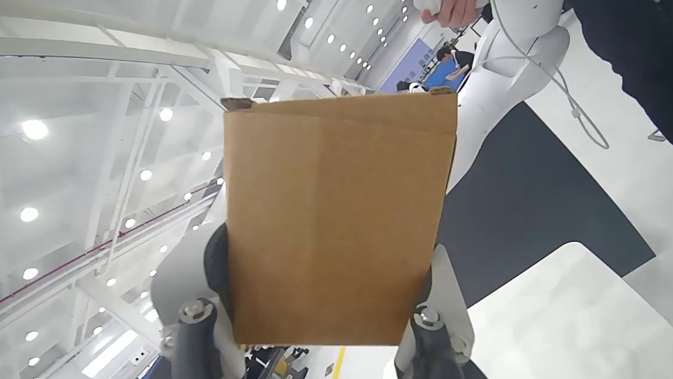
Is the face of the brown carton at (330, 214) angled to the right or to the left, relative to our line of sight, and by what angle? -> Right by 2°.
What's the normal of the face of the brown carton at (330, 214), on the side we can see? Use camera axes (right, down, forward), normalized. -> x=0.06, y=0.00, z=-1.00
